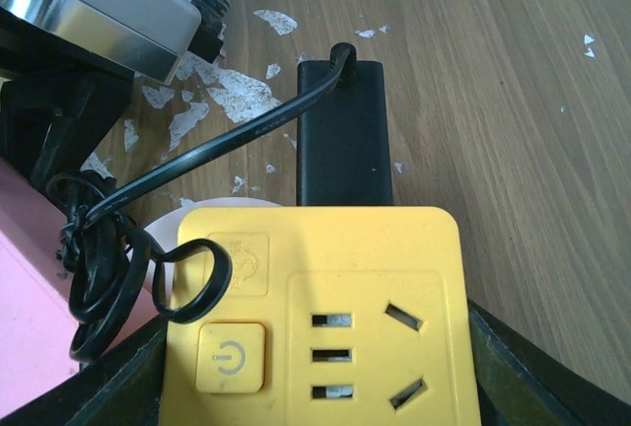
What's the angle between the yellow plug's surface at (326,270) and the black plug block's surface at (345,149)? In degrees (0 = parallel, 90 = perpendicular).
1°.
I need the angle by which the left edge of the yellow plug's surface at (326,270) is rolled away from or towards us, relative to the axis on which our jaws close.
2° towards us.
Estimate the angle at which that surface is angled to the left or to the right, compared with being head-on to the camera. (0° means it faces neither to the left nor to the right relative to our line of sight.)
3° to the right.
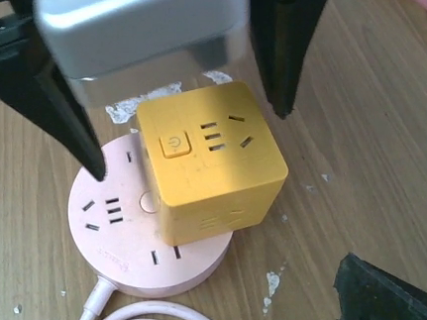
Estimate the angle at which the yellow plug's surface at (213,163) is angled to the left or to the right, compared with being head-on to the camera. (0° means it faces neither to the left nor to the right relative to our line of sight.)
6° to the right.
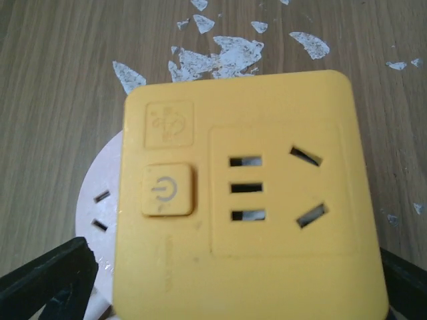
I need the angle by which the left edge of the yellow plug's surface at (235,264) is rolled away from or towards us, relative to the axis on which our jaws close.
6° away from us.
